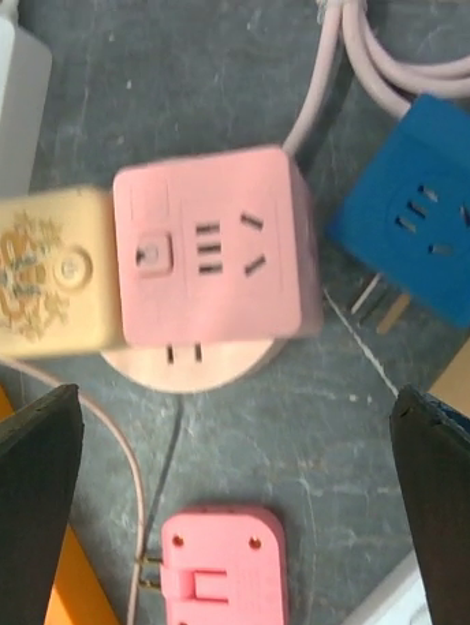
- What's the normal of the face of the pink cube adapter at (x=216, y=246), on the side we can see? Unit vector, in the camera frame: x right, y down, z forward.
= [-0.26, -0.01, -0.97]
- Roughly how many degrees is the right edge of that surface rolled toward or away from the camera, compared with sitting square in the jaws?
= Toward by 14 degrees.
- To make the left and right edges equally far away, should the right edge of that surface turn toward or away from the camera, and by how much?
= Turn it away from the camera by 17 degrees.
